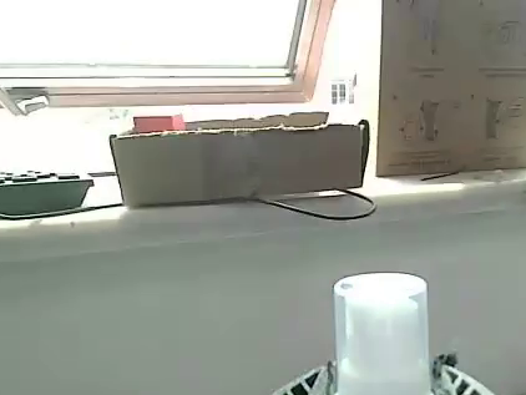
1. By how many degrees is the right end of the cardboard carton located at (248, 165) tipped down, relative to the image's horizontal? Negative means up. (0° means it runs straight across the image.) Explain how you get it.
Ends: right (370, 152); left (116, 179)
Result: -6
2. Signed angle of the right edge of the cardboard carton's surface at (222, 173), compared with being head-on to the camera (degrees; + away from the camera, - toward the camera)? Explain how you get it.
Normal (right, down, forward): [0.00, 0.29, -0.96]
Result: -4
